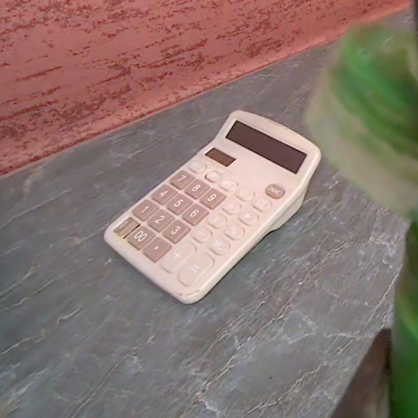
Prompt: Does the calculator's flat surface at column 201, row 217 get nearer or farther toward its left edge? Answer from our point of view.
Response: farther

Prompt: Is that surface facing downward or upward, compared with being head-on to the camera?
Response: up

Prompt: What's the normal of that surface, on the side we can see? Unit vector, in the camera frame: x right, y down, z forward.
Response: (-0.39, -0.62, -0.68)

